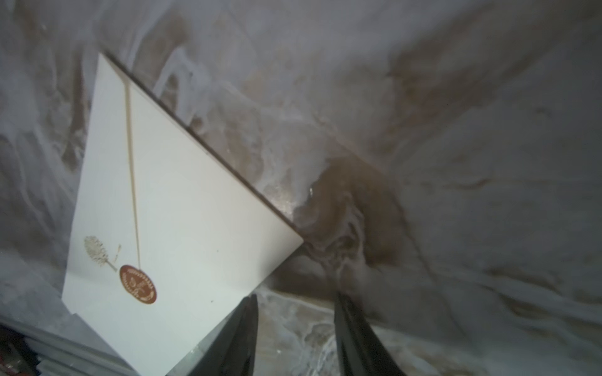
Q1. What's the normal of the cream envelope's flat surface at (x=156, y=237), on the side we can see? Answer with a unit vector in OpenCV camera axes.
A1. x=-0.28, y=0.36, z=-0.89

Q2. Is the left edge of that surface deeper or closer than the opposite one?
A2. Deeper.

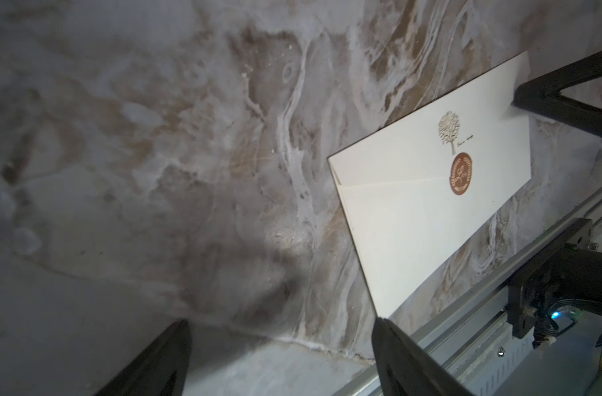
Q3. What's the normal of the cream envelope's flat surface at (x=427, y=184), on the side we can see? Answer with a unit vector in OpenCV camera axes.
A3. x=0.50, y=0.09, z=-0.86

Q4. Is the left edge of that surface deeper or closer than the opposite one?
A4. Closer.

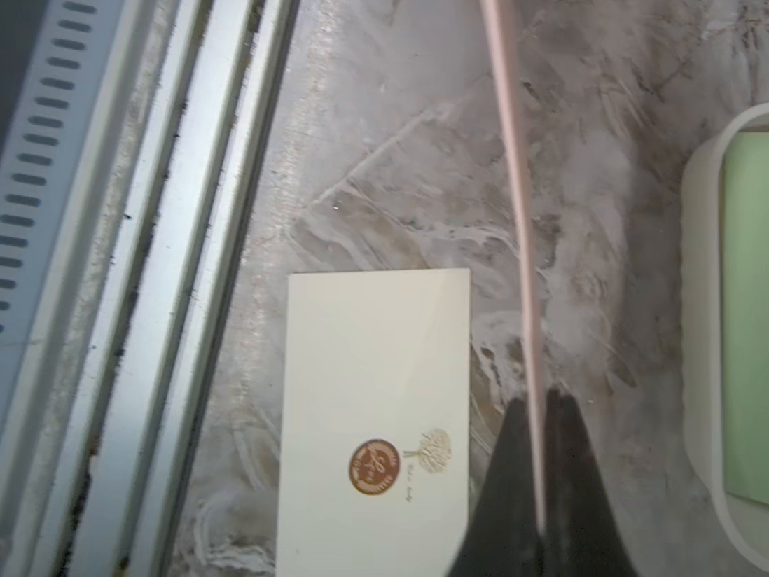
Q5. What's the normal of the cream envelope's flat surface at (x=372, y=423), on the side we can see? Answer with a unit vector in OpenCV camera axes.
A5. x=-0.17, y=0.14, z=-0.98

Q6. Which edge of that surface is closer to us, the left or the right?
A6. The right edge.

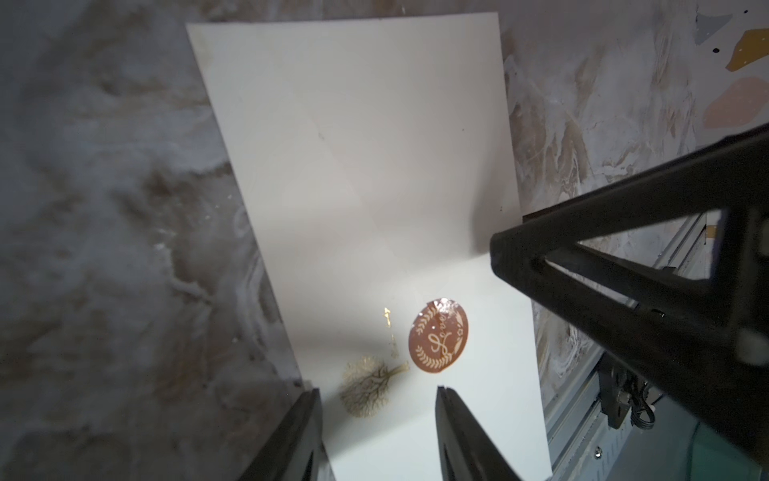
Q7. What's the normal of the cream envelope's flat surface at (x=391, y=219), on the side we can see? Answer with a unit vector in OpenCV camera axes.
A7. x=0.53, y=0.05, z=-0.85

